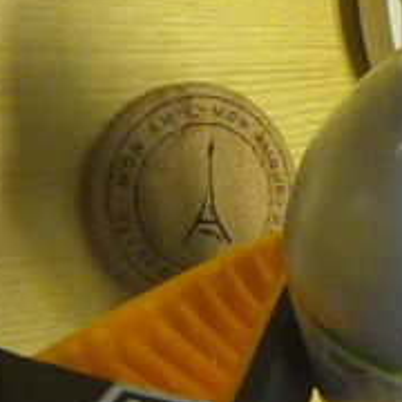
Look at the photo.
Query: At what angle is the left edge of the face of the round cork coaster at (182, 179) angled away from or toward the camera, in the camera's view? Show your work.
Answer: Normal (right, down, forward): [0.54, 0.09, -0.84]
Result: toward by 31 deg
